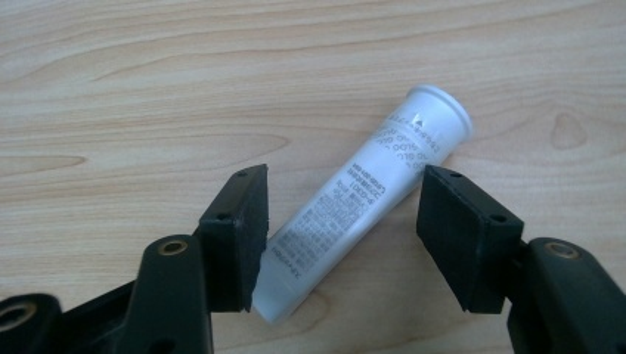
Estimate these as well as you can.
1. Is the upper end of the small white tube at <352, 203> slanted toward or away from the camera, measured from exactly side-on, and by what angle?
9 degrees away
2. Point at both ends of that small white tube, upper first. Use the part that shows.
<453, 98> and <252, 305>
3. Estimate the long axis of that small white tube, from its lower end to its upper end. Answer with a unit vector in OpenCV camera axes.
x=0.70, y=-0.71, z=0.10
